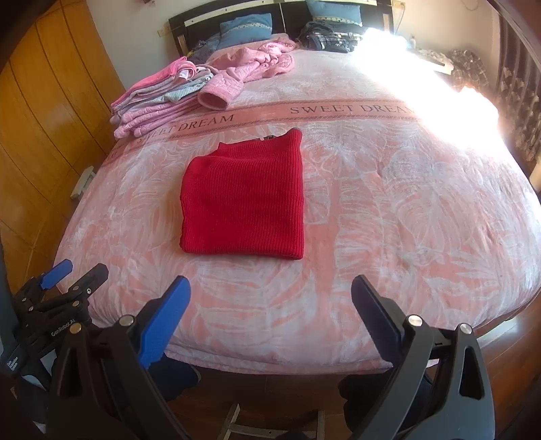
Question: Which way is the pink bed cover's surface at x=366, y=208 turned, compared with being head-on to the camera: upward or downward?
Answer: upward

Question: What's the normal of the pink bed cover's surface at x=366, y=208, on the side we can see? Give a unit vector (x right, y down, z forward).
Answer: [-0.18, -0.53, -0.83]

